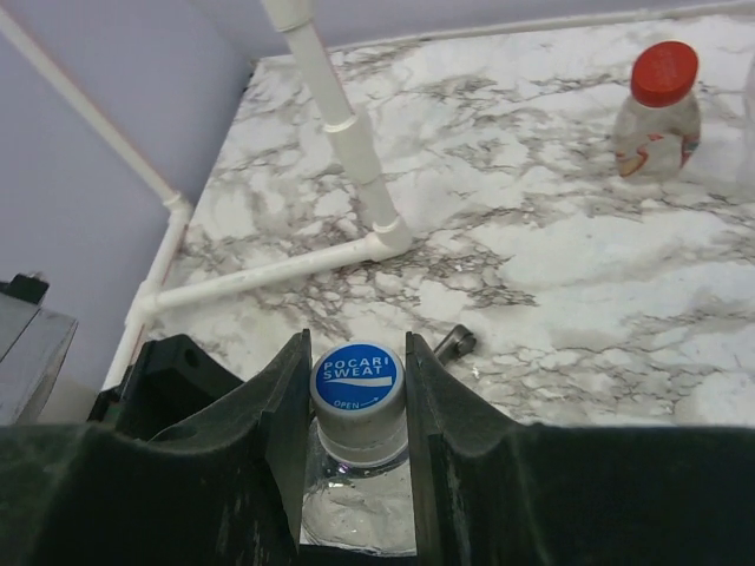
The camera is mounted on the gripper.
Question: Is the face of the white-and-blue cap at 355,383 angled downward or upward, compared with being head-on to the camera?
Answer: Up.

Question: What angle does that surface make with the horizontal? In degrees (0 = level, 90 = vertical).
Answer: 29°.

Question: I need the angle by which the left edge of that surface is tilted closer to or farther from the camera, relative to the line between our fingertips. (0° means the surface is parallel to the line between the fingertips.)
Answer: 5° farther.

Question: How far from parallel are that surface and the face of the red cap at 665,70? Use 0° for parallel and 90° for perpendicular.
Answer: 37°.

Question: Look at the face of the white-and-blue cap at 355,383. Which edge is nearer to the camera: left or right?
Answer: Right.

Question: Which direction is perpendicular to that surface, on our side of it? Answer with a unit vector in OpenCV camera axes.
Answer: [-0.12, -0.67, -0.73]

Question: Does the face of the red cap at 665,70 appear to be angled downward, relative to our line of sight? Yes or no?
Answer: No.

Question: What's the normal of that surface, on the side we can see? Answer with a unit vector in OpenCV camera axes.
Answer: [-0.45, -0.15, -0.88]

